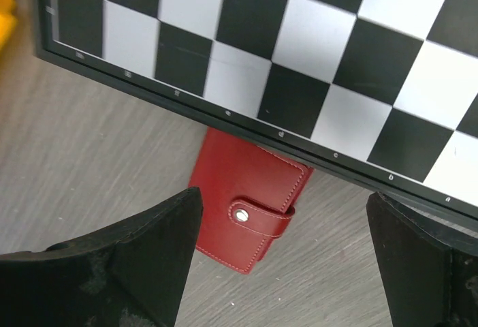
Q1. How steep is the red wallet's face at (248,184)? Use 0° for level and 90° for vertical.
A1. 5°

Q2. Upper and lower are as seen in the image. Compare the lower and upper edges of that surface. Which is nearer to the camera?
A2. upper

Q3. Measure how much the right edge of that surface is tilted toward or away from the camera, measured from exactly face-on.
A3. toward by 20°

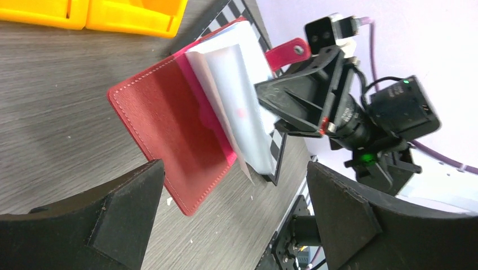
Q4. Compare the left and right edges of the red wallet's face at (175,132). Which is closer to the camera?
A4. left

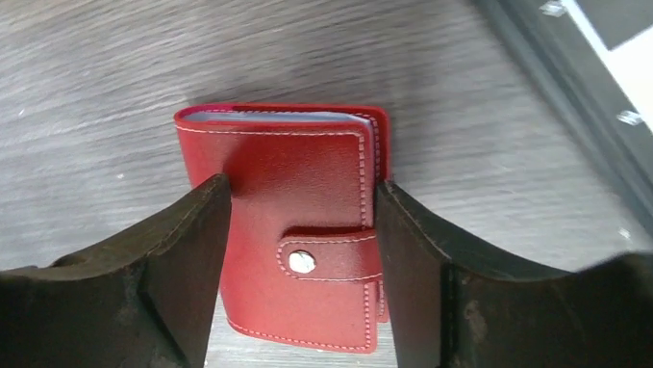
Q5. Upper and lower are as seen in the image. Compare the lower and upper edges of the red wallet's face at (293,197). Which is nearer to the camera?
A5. upper

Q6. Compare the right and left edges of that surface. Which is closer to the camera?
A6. right

